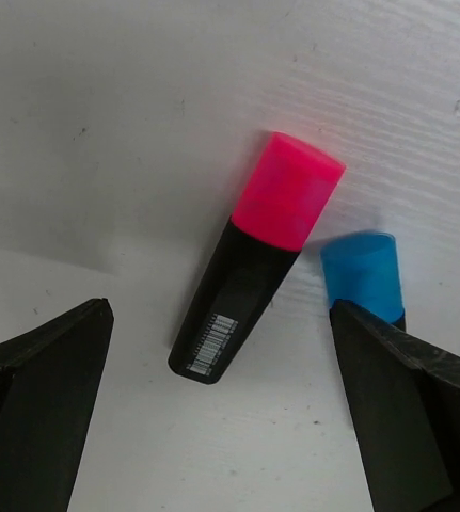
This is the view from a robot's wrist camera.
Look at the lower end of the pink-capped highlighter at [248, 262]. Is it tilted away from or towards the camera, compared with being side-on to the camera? Away.
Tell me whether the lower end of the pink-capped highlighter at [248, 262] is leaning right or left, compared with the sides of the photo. Left.
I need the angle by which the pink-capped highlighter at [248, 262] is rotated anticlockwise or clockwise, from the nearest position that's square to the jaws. Clockwise by 26 degrees.
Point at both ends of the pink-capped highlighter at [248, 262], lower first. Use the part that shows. [186, 378] and [310, 145]
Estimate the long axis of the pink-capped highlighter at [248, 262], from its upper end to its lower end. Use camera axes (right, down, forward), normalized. (-0.40, 0.79, 0.46)
